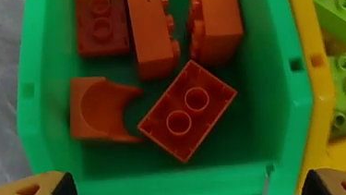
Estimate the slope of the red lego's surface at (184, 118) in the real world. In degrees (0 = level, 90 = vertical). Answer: 8 degrees
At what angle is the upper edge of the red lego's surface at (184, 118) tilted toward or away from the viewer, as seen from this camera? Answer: away by 6 degrees
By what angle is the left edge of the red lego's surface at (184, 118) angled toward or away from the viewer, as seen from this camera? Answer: away by 1 degree
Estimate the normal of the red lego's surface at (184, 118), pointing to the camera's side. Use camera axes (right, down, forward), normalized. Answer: (-0.04, -0.16, -0.99)
